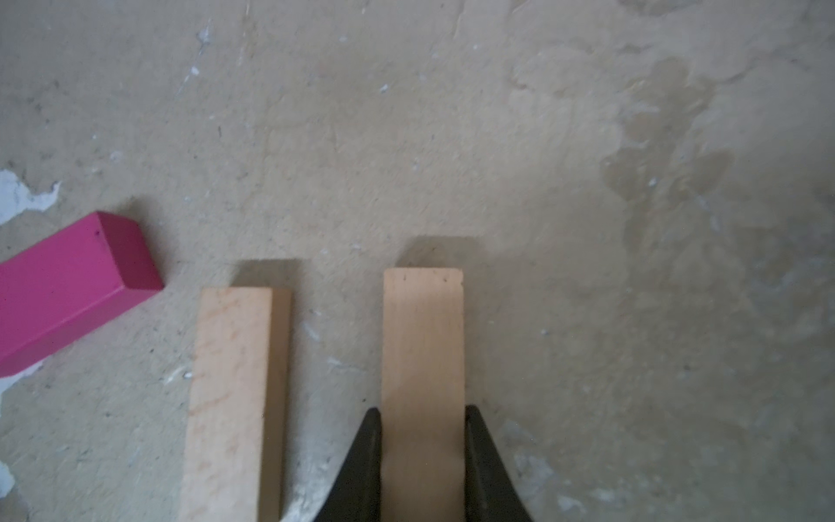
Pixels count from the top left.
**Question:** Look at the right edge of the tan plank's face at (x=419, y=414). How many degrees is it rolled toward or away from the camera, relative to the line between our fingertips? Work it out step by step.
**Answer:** Normal (right, down, forward): x=0.02, y=-0.20, z=-0.98
Line between the fingertips: x=1.00, y=0.00, z=0.01
Result: 0°

